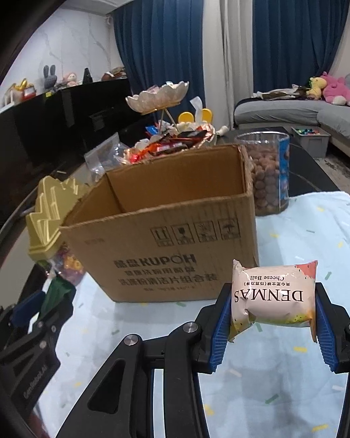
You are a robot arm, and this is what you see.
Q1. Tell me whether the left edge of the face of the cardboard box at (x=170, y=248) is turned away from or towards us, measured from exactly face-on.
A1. away

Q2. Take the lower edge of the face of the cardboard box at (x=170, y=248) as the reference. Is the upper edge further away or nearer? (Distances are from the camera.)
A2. nearer

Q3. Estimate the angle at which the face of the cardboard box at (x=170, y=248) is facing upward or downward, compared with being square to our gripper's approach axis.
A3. down by 27 degrees

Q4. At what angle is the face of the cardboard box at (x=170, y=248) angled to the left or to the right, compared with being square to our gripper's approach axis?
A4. right by 10 degrees

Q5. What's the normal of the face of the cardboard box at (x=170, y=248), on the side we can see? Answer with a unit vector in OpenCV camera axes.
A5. [-0.21, 0.61, -0.76]

